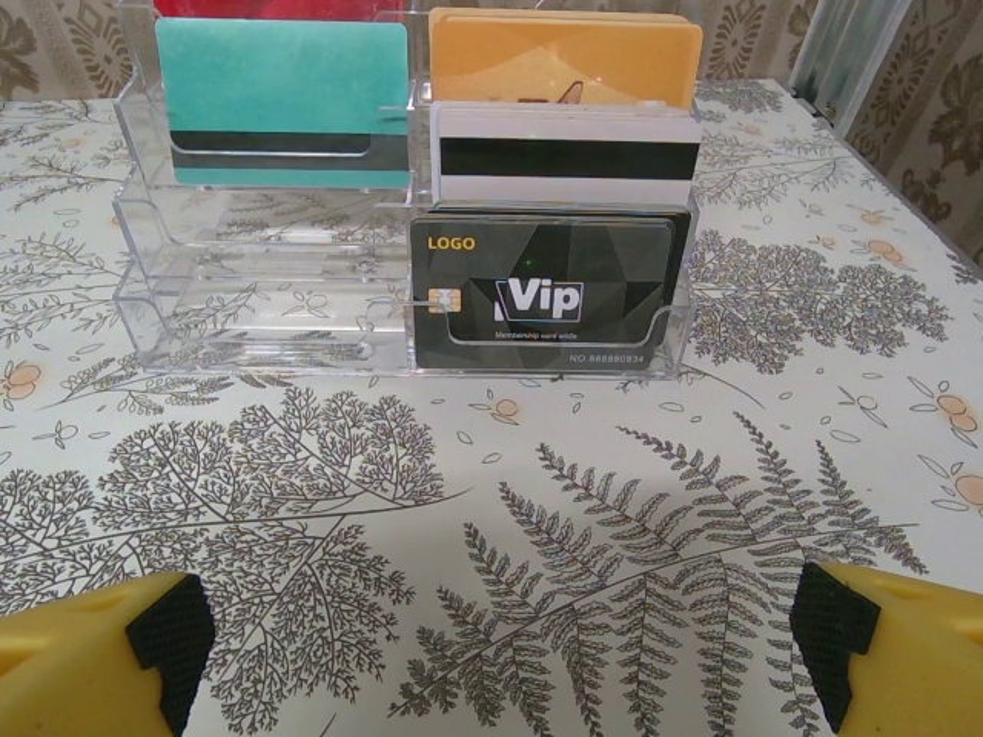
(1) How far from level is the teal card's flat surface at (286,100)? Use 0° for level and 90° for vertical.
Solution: 62°
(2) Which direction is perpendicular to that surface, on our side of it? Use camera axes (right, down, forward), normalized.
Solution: [-0.01, 0.35, -0.94]
